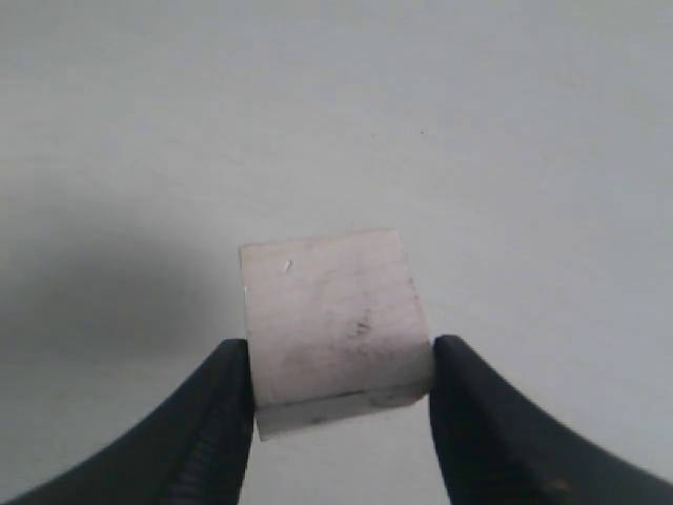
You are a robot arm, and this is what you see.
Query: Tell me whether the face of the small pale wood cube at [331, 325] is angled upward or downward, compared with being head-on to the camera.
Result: Upward.
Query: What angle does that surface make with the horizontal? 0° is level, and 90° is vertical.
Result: 7 deg.
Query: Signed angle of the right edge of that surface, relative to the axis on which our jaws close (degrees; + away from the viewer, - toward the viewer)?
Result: 2
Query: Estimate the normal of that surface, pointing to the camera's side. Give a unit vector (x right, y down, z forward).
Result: (0.07, -0.48, -0.88)
